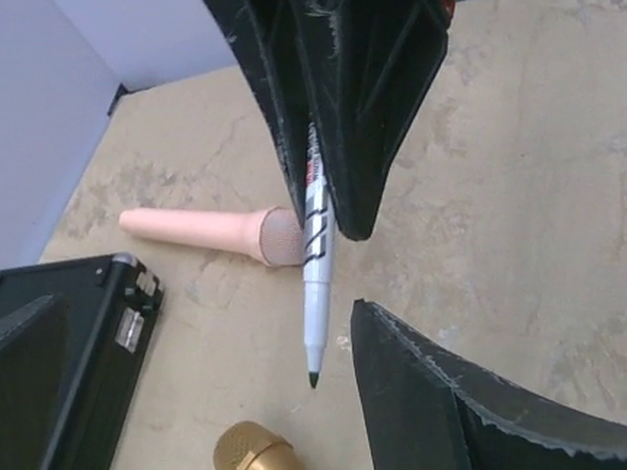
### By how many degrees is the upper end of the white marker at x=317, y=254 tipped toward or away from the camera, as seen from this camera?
1 deg away.

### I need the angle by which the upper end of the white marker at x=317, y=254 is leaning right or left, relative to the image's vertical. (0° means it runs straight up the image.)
0 deg.

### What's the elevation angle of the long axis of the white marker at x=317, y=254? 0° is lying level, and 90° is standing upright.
31 deg.

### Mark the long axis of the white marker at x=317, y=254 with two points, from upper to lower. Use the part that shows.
x=317, y=124 and x=316, y=387

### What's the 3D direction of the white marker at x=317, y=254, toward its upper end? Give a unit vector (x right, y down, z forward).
[0.00, -1.00, 0.06]

